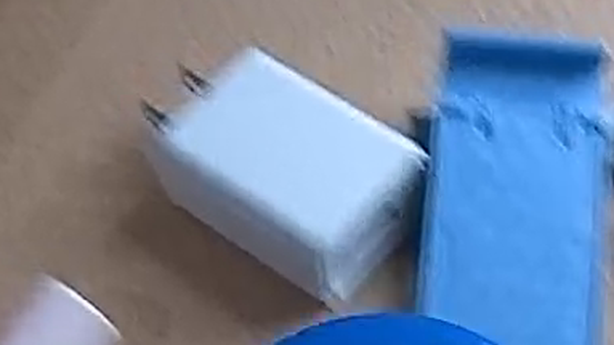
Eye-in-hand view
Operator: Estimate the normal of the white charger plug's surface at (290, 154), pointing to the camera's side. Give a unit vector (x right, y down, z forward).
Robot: (-0.07, -0.58, -0.82)
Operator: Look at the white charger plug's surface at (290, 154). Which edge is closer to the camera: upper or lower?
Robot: lower
